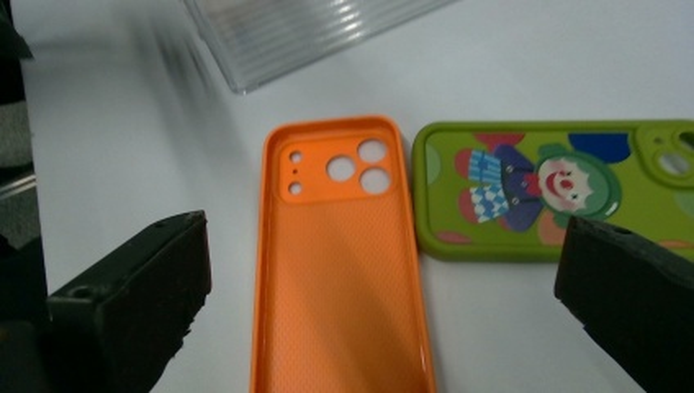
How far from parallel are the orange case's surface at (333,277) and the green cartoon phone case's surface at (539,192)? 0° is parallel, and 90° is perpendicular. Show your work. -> Normal (right, down, forward): [-0.12, -0.45, -0.88]
Other normal: [-0.11, -0.46, -0.88]
Result: 1 degree
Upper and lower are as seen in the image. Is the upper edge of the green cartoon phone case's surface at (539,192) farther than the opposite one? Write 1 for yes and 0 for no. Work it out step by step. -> Normal (right, down, forward): [-0.11, -0.46, -0.88]
Result: 1
